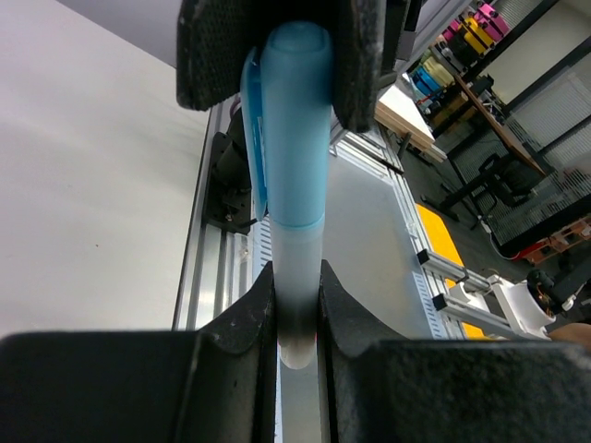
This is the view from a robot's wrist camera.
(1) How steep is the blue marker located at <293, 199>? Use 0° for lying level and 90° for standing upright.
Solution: 52 degrees
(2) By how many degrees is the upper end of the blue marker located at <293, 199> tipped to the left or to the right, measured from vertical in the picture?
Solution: 3 degrees to the left
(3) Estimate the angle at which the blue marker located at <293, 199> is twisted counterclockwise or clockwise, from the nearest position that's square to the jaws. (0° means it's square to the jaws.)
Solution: 1 degree counterclockwise
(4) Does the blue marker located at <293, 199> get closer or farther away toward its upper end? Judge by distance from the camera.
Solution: Closer
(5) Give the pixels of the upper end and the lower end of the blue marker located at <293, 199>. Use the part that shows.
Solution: <283, 22> and <302, 367>
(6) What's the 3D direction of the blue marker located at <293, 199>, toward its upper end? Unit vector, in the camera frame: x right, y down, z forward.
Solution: x=-0.04, y=-0.76, z=-0.65
